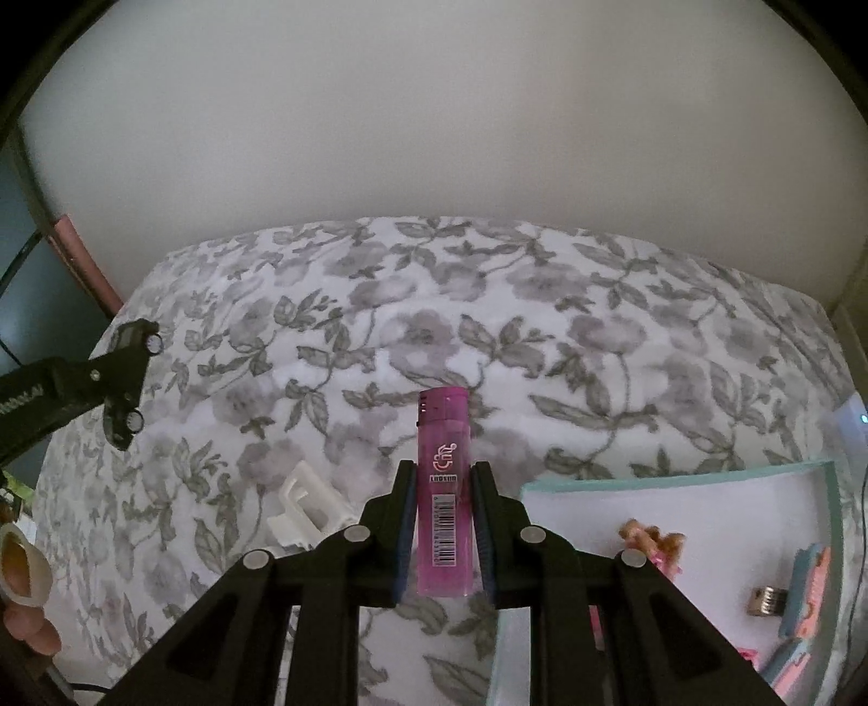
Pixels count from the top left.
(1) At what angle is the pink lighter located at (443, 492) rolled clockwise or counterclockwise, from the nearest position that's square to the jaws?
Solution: 1 degree CCW.
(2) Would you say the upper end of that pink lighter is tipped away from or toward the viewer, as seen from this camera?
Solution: Away.
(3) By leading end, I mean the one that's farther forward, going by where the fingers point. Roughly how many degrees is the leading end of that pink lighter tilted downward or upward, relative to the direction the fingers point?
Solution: 48 degrees up.
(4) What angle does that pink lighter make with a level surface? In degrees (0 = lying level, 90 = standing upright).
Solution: 6 degrees.
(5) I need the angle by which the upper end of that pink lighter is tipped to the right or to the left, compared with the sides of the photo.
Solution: 1 degree left.
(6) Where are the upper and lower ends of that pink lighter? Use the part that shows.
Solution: (441, 387) and (446, 596)
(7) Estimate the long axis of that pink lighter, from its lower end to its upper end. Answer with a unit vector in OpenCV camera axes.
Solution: (-0.01, -0.85, 0.53)
